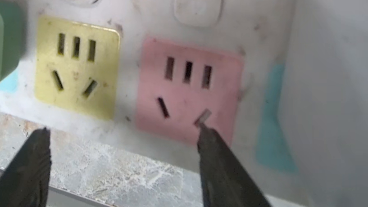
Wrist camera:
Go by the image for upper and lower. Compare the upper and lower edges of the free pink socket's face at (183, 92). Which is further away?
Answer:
Lower
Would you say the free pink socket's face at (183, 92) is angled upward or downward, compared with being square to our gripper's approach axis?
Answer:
Up
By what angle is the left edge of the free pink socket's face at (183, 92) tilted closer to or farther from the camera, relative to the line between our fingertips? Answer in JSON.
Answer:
{"direction": "farther", "degrees": 17}
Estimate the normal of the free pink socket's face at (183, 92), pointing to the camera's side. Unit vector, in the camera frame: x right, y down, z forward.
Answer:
(-0.11, 0.49, -0.86)
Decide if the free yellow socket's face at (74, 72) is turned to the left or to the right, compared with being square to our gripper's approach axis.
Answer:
Left
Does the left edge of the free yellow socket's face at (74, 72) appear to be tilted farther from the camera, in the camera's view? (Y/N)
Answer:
Y
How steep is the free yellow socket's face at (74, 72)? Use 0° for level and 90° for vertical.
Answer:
1°
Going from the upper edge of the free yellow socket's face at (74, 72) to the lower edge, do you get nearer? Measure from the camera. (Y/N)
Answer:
N
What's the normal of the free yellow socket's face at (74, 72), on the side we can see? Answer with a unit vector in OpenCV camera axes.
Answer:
(-0.10, 0.49, -0.87)
